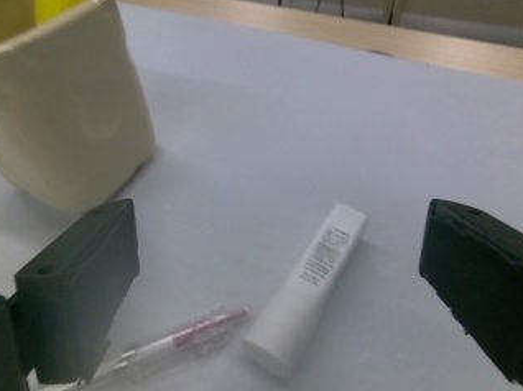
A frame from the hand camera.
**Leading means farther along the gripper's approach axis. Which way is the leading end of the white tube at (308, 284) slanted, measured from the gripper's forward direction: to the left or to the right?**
Right

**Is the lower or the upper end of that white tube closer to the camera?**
Lower

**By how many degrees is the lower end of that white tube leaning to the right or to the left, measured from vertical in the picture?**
31 deg left

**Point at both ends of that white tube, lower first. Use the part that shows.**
(261, 364) and (353, 208)

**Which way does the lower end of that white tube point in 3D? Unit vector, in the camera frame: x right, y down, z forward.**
(-0.52, 0.64, -0.56)

